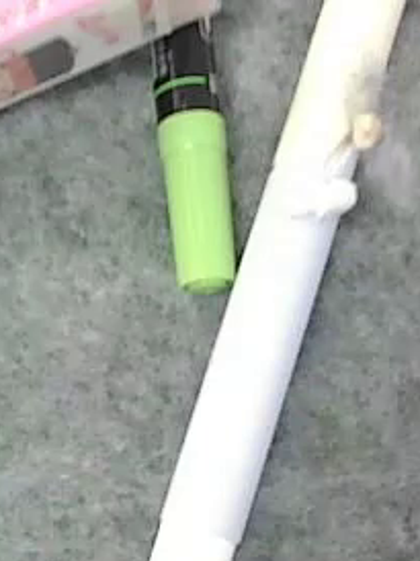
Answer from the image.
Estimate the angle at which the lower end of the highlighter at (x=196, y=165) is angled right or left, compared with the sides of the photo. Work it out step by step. Ends: lower (x=211, y=293); upper (x=179, y=24)
Result: 7° right
